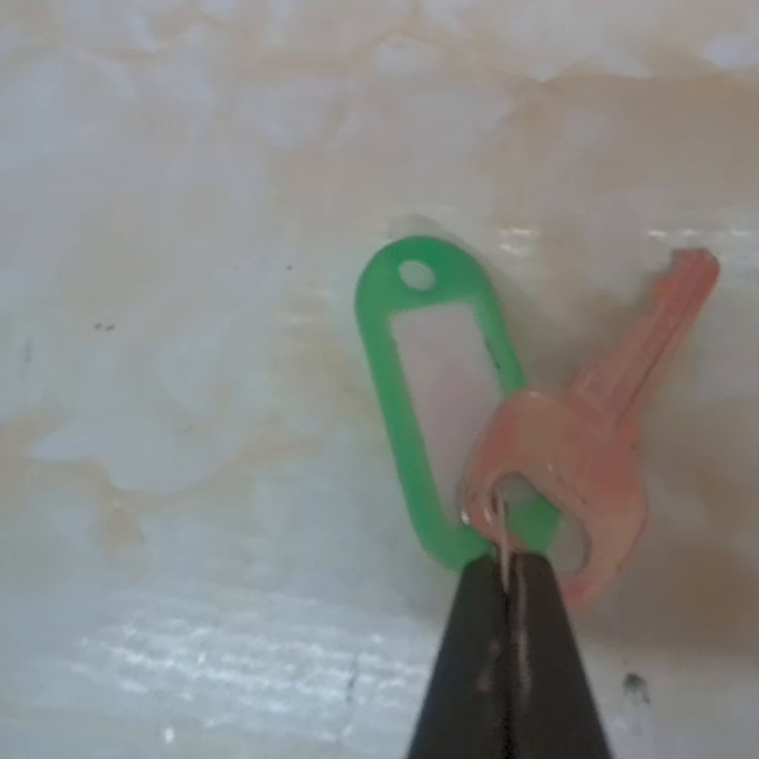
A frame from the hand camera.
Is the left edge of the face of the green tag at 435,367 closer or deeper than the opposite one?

deeper

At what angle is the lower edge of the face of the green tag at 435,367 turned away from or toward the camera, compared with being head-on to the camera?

away by 9°

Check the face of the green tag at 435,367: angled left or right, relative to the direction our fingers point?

left

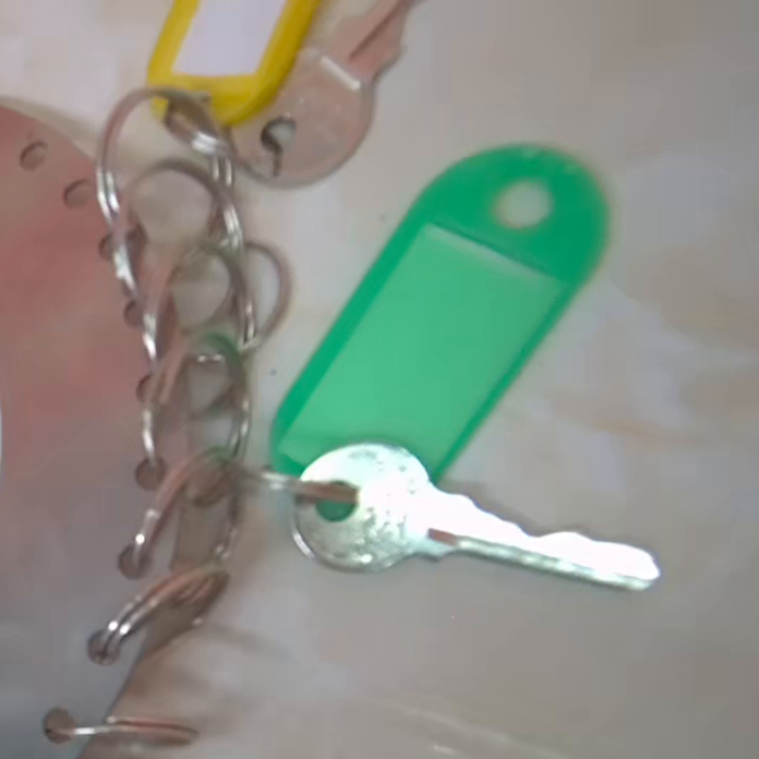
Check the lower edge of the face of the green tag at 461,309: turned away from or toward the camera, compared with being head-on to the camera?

toward

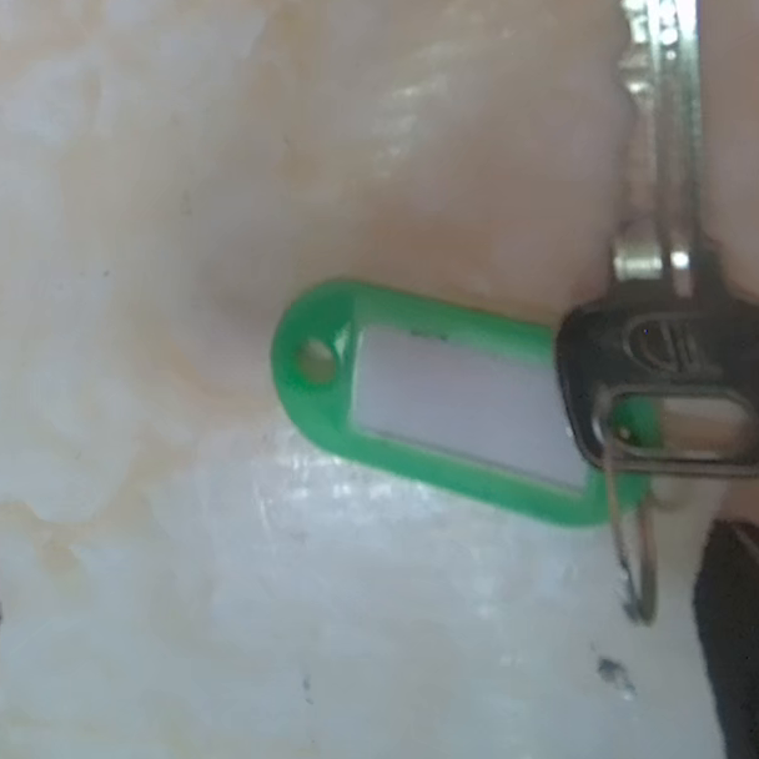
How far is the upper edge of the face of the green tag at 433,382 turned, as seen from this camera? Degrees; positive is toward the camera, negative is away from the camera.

28

